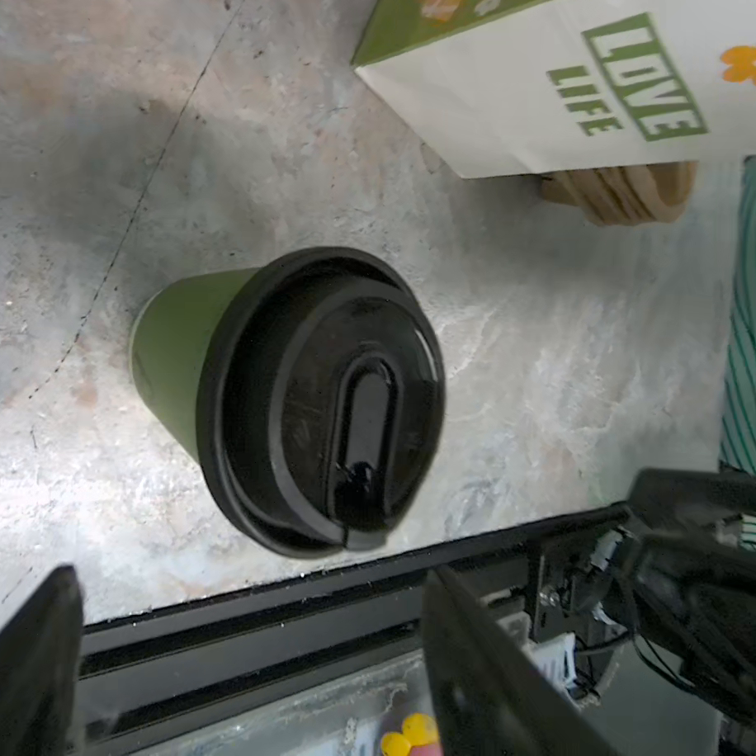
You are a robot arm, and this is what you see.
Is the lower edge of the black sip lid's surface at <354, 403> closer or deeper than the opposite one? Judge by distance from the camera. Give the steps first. Normal (right, down, forward): [0.70, 0.11, -0.71]
Result: Deeper.
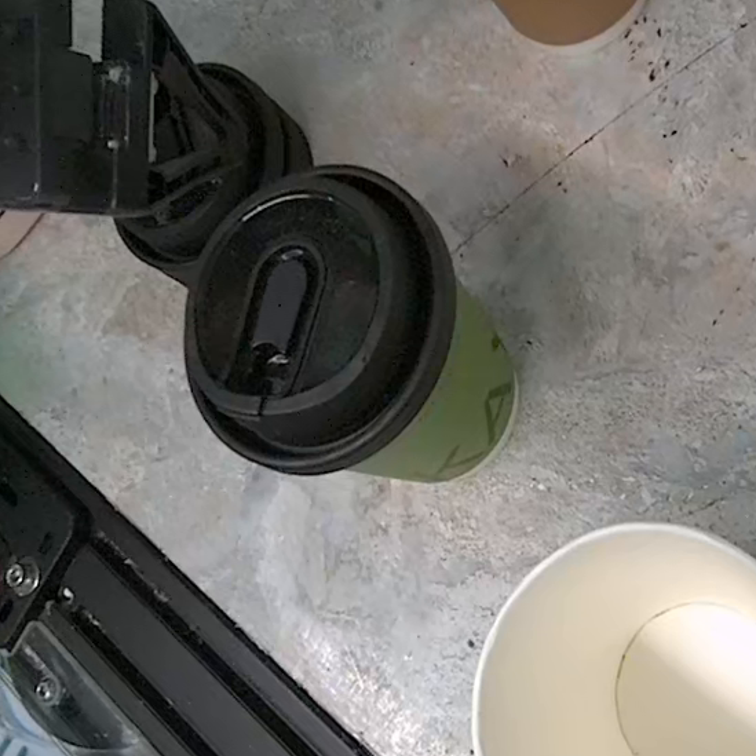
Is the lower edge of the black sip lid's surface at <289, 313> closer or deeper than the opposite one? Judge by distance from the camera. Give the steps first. Normal (right, down, forward): [-0.40, -0.30, -0.86]
Result: Closer.
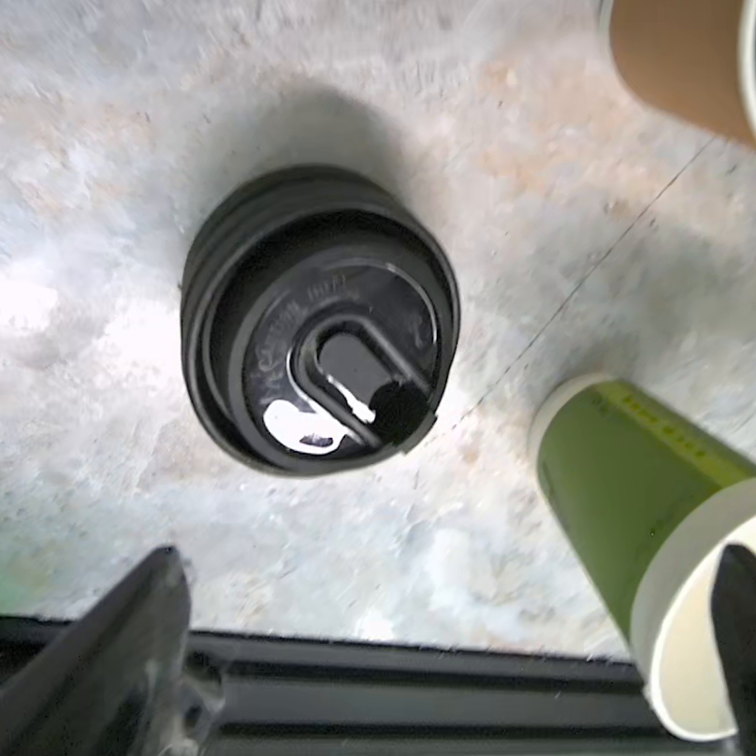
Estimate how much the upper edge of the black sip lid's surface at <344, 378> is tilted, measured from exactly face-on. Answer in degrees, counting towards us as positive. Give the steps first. Normal (right, down, forward): [0.32, 0.44, -0.84]
Result: 27
